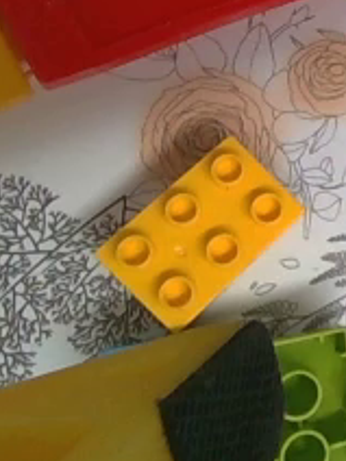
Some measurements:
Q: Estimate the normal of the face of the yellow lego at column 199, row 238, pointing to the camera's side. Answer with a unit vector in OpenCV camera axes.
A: x=-0.08, y=-0.08, z=-0.99
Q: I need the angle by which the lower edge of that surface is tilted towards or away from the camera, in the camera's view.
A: 4° towards.
